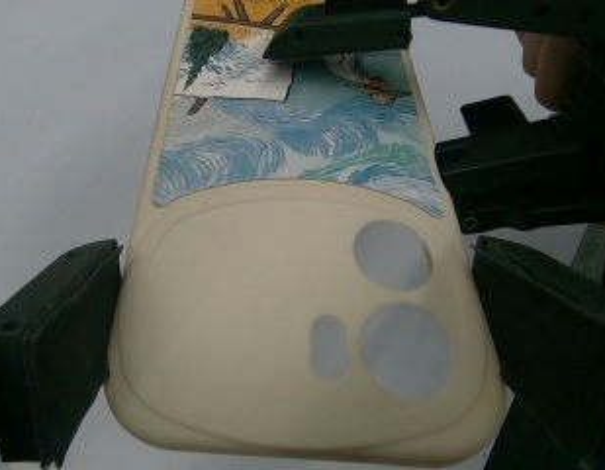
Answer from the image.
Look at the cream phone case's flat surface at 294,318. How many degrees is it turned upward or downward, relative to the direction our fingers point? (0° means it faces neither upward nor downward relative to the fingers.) upward by 41°
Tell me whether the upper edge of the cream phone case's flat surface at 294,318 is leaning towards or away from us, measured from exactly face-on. away from us
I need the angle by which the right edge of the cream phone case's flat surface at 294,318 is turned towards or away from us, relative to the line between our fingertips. 0°
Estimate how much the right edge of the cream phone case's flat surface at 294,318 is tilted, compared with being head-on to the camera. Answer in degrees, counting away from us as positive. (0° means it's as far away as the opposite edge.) 5
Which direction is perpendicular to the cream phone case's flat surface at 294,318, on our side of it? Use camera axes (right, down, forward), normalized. x=0.10, y=-0.39, z=-0.91
